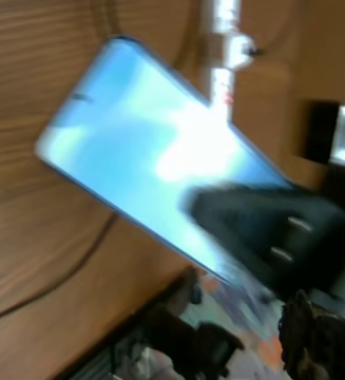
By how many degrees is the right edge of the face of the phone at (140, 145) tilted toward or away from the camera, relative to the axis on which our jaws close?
away by 14°
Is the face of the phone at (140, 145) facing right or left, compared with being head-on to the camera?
right
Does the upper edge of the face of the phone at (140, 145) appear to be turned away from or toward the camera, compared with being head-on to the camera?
toward
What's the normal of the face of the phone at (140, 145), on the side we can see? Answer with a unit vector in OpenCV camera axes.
(0.36, 0.35, -0.87)
